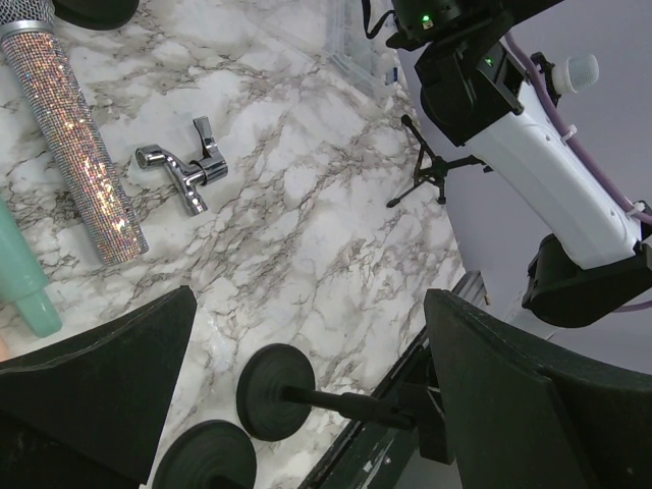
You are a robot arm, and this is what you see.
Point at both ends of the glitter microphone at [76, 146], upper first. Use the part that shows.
[8, 0] and [127, 260]
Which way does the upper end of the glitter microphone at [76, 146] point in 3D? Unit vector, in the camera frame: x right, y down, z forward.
x=-0.31, y=-0.93, z=-0.21
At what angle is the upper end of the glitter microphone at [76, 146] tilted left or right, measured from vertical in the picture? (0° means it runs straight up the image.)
25° left
